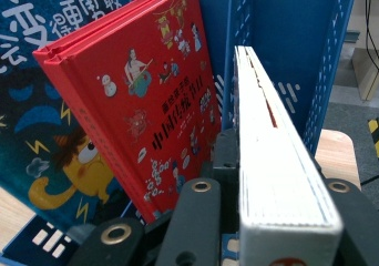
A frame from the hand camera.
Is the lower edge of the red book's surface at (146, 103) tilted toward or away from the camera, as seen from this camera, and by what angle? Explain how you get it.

Normal (right, down, forward): [0.89, 0.10, -0.44]
Result: Away by 5°

